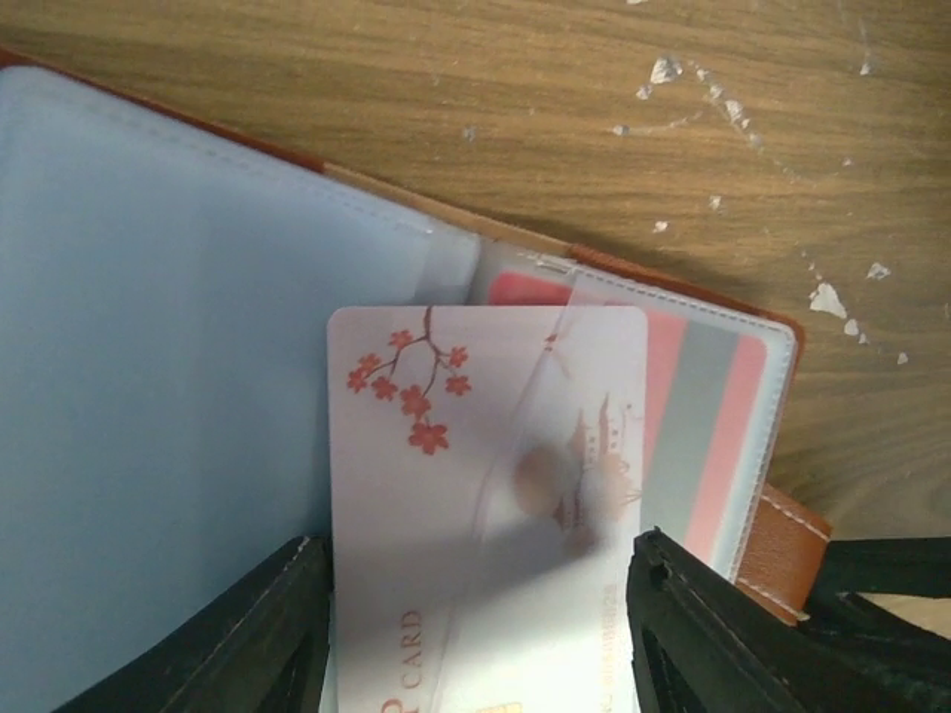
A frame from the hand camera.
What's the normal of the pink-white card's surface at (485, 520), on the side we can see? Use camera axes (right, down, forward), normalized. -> [0.30, 0.10, -0.95]
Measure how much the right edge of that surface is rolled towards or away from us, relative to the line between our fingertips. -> away from us by 18 degrees
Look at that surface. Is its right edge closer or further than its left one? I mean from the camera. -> further
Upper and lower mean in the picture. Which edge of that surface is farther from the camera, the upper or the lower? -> the lower edge
